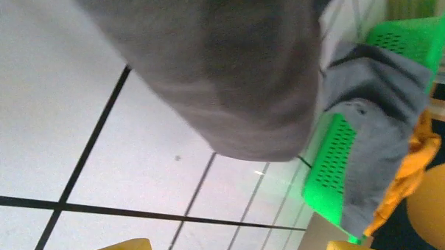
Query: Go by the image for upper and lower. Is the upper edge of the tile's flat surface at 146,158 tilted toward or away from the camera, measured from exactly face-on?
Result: toward
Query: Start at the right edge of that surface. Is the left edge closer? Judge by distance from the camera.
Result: yes
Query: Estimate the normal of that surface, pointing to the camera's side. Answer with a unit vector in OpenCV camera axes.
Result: (0.77, 0.29, -0.57)
